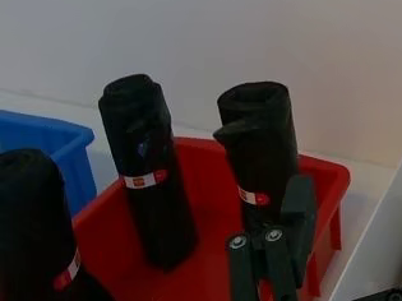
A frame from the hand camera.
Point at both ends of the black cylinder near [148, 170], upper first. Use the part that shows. [123, 77] and [175, 266]
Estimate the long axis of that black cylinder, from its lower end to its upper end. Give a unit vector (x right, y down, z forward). (-0.19, -0.80, -0.57)
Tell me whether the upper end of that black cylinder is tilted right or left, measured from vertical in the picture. left
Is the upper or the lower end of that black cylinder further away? the lower end
